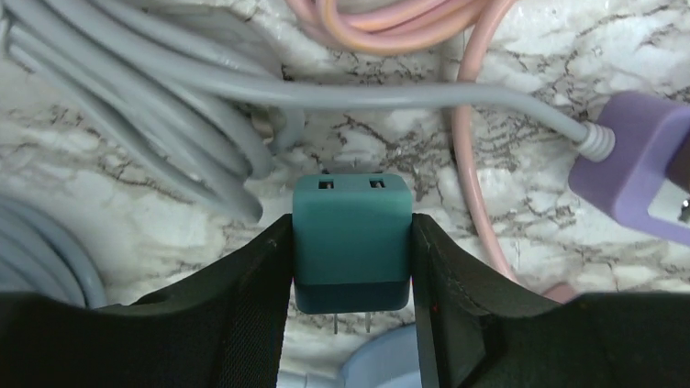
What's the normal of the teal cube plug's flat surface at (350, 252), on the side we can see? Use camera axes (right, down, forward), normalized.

[0.03, 0.27, -0.96]

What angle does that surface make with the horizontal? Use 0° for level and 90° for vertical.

8°

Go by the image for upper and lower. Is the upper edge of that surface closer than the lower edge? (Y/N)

Y

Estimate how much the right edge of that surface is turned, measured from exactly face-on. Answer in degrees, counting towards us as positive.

-3

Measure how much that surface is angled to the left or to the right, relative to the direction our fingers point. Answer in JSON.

{"direction": "right", "degrees": 6}

